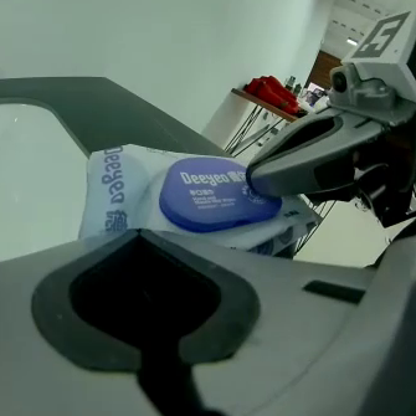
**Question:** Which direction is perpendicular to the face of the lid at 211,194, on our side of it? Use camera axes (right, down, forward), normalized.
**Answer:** x=0.40, y=-0.54, z=-0.74

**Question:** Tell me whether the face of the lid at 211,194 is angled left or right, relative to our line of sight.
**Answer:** right

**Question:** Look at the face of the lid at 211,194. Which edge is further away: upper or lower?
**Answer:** the upper edge

